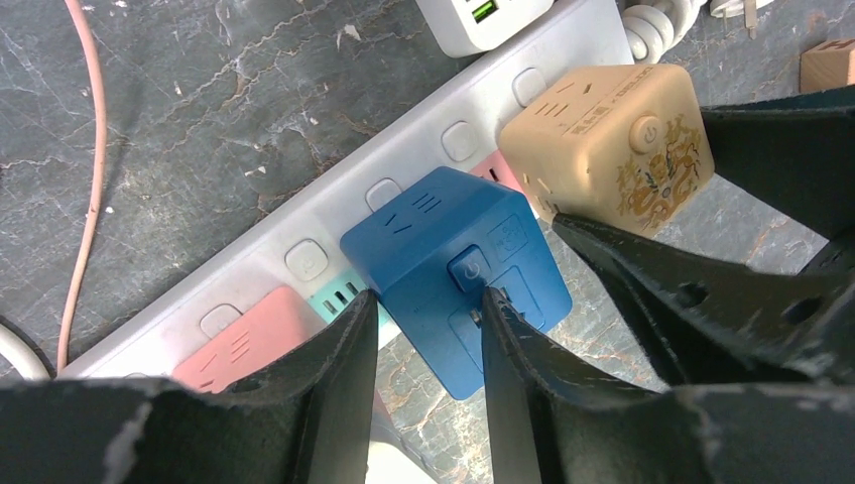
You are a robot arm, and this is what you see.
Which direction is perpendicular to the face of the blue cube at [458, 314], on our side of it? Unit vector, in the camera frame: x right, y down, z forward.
x=0.37, y=0.28, z=-0.89
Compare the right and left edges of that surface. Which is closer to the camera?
left
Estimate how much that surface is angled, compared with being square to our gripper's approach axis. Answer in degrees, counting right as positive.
26
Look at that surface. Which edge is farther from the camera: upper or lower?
lower
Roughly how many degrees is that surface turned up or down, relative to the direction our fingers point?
up by 33 degrees
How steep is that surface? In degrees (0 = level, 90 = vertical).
1 degree
